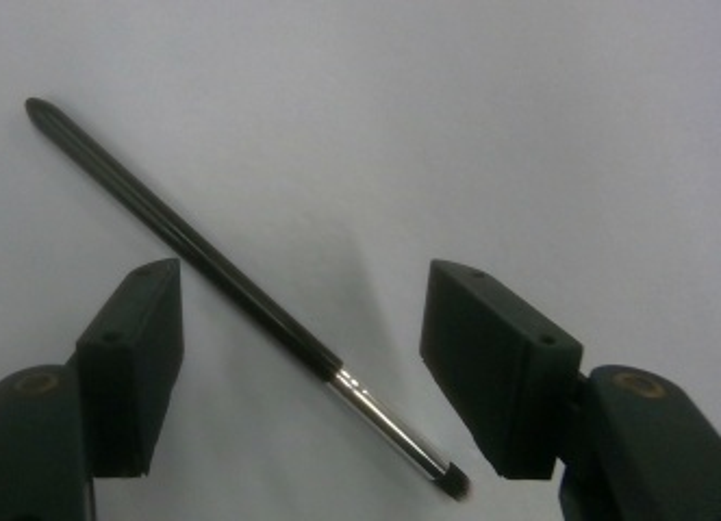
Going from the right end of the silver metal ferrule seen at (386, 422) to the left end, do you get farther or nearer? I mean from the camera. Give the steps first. Ends: left (335, 375); right (443, 475)
Axis, right to left (right, down, forward): [-0.70, -0.68, -0.21]
Result: nearer
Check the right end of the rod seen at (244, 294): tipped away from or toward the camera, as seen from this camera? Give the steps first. Ends: right (467, 493); left (28, 99)
Axis, left to right (right, down, forward): [0.69, 0.67, 0.28]
Result: away
